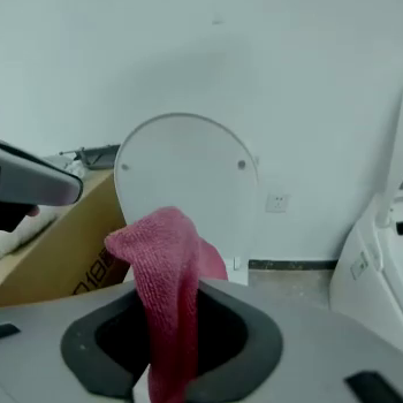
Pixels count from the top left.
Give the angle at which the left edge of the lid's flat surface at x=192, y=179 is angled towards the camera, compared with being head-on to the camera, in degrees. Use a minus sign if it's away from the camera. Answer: -12
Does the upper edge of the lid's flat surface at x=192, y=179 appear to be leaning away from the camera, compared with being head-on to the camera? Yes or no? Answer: no
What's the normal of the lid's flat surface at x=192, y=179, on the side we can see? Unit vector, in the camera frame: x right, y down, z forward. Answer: x=-0.15, y=0.51, z=-0.85
